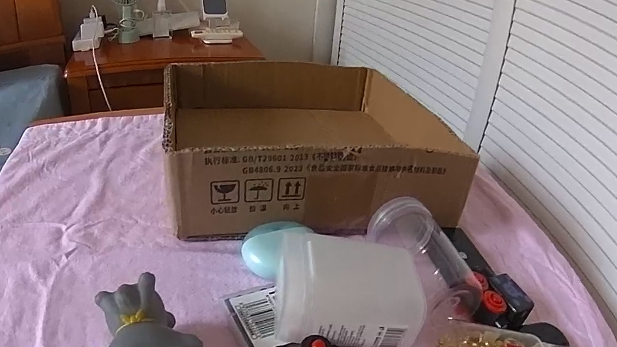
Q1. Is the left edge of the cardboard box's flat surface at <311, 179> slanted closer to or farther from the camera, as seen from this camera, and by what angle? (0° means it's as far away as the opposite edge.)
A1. Closer to the camera by 19°.

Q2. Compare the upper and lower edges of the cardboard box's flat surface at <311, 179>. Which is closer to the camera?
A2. The upper edge.

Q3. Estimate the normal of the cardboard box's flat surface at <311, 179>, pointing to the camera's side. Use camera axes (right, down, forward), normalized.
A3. (0.27, 0.50, -0.82)

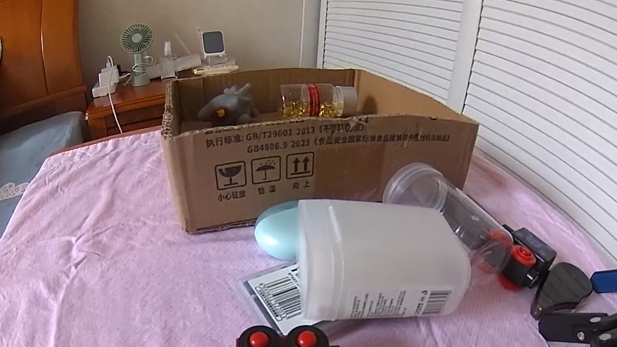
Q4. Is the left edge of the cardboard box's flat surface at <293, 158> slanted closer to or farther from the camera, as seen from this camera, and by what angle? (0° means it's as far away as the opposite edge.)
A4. Closer to the camera by 20°.

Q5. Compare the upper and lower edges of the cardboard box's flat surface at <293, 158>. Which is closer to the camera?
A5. The upper edge.

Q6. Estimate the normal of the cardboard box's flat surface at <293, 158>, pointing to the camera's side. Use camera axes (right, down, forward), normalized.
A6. (0.34, 0.42, -0.84)

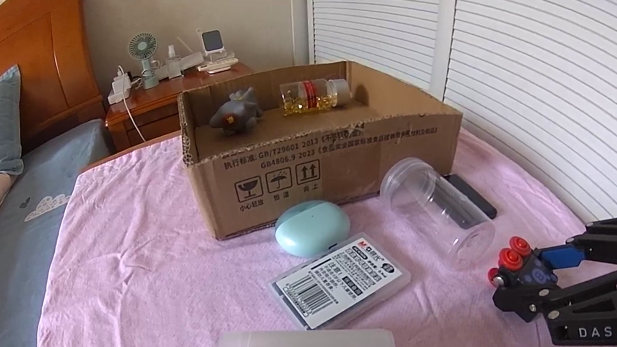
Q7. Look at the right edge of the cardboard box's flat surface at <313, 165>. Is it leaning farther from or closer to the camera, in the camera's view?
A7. Farther from the camera.

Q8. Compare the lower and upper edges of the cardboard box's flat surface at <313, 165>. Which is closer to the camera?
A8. The upper edge.

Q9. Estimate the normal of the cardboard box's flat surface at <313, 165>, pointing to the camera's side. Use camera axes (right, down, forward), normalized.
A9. (0.38, 0.47, -0.79)

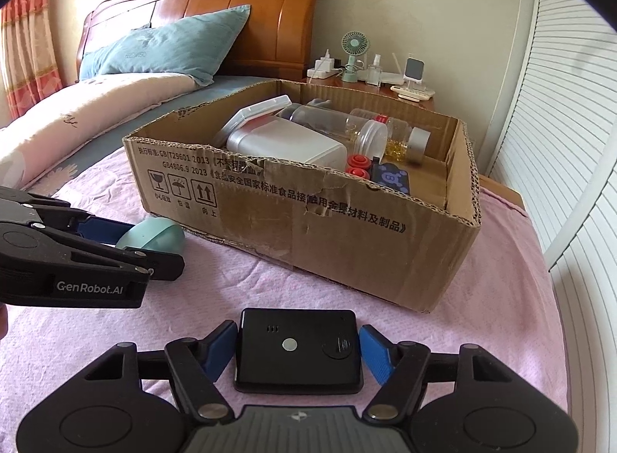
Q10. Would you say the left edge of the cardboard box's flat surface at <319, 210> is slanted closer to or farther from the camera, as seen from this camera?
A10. Farther from the camera.

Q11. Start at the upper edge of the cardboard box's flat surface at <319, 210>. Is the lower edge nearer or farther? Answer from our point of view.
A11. Farther.

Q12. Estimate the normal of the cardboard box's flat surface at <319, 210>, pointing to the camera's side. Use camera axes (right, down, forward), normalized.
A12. (-0.40, 0.56, -0.73)

